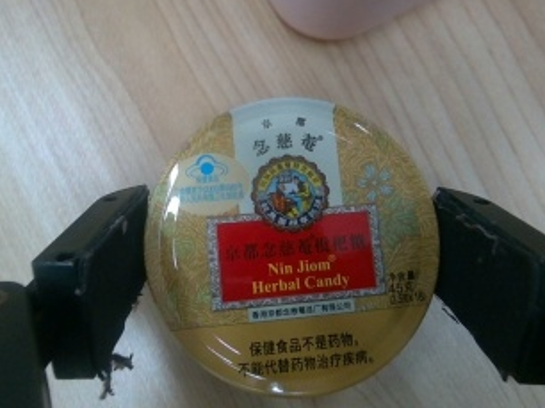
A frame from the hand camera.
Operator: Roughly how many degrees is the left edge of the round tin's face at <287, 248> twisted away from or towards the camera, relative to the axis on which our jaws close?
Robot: 1 deg towards
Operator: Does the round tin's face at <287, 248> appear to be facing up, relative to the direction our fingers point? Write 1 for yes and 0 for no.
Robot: 1
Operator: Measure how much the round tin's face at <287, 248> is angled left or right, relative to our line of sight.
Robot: 8 deg right
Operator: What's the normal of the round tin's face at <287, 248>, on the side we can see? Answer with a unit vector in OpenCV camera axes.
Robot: [0.09, -0.03, -1.00]
